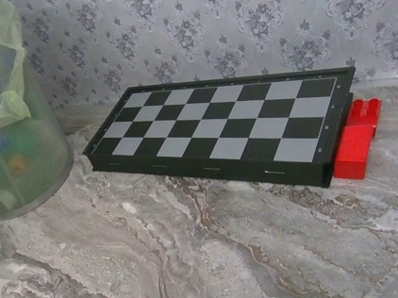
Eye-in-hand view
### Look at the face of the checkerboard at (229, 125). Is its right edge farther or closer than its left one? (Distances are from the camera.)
Closer.

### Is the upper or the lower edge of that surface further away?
The upper edge.

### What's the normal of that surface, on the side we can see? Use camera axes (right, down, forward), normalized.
[-0.23, -0.74, -0.63]

